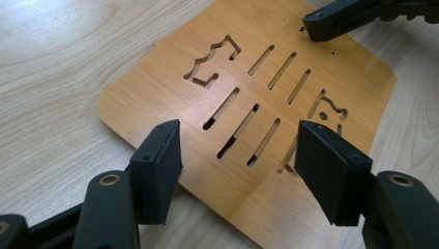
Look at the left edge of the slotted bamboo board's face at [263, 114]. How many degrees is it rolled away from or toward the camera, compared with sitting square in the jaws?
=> 13° toward.
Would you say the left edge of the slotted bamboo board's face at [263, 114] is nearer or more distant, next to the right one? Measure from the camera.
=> Nearer.
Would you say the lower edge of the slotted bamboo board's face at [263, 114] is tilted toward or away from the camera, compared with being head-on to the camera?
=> Toward.
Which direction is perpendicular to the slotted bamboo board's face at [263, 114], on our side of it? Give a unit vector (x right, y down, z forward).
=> (0.22, -0.37, -0.90)
